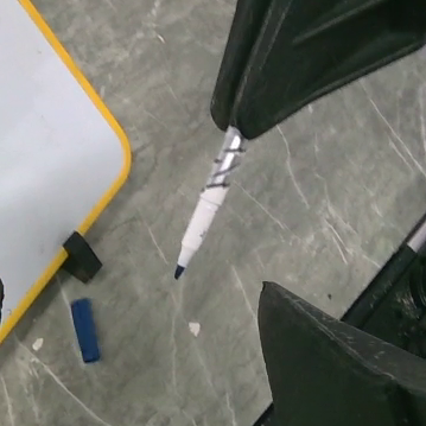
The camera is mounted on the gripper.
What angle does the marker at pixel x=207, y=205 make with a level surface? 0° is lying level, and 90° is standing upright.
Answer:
44 degrees
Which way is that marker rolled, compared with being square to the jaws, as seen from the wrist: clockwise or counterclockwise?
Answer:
clockwise
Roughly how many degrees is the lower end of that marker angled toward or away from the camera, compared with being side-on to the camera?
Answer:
12 degrees away from the camera
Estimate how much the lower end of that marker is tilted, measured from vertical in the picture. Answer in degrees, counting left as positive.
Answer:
24
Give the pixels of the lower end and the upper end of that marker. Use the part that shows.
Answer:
x=175, y=278 and x=240, y=130
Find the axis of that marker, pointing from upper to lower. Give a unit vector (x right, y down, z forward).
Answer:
x=-0.39, y=0.89, z=0.21
